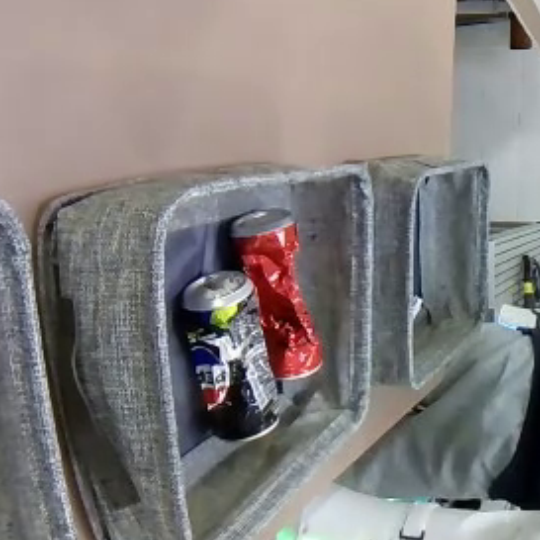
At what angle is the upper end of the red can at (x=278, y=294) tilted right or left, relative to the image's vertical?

Left by 15°.

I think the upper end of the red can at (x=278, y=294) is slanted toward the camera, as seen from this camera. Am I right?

Yes.

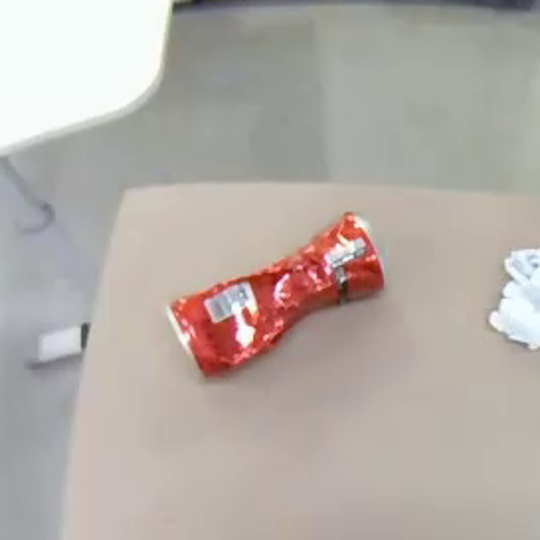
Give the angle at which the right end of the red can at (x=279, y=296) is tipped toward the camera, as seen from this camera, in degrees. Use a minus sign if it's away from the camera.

-2

